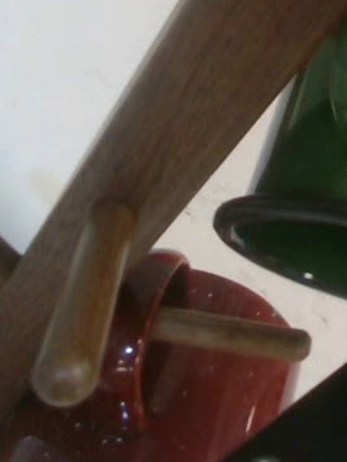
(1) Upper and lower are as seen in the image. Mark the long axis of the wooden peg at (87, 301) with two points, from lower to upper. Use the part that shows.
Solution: (56, 406) and (116, 202)
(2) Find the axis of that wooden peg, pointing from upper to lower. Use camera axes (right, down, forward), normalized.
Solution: x=-0.05, y=0.47, z=-0.88
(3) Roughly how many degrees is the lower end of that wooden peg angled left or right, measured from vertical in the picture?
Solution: Left by 17°
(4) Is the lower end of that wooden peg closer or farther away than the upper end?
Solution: Closer
